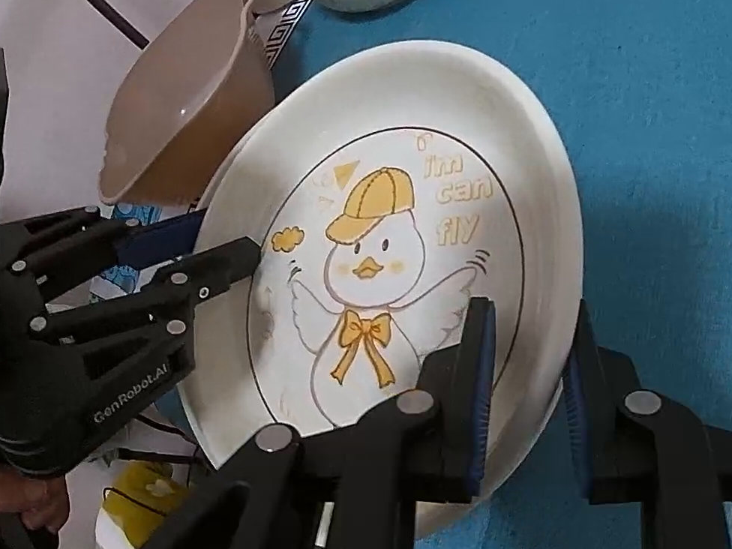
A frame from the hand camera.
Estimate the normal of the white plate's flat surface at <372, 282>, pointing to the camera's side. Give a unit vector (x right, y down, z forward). x=-0.62, y=-0.24, z=-0.74
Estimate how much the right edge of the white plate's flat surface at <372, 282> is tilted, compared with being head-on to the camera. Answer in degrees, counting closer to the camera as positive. 39
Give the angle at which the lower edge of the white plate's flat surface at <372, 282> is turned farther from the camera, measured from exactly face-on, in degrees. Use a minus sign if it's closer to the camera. -17
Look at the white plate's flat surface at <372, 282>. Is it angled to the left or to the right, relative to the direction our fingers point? Left.
